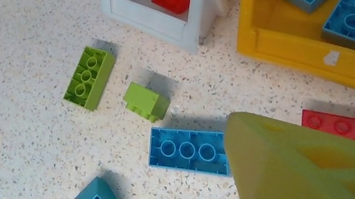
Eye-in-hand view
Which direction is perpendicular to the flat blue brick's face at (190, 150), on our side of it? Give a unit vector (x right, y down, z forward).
x=-0.34, y=-0.22, z=-0.91
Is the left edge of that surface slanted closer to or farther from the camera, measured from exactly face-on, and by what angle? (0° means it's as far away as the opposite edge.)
farther from the camera by 18 degrees
